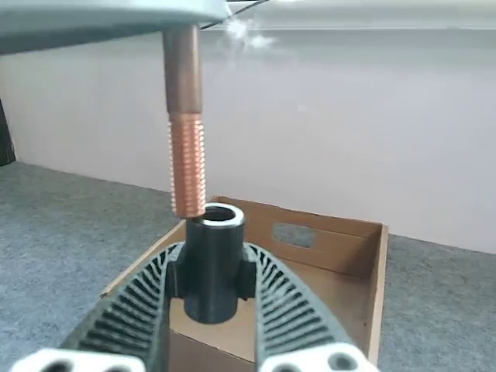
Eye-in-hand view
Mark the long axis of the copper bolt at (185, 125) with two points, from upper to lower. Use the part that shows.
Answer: (183, 24) and (187, 217)
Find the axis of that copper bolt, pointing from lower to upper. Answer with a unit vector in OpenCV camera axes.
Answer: (0.00, -0.99, -0.14)
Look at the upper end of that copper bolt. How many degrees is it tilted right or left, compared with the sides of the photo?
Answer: 1° left
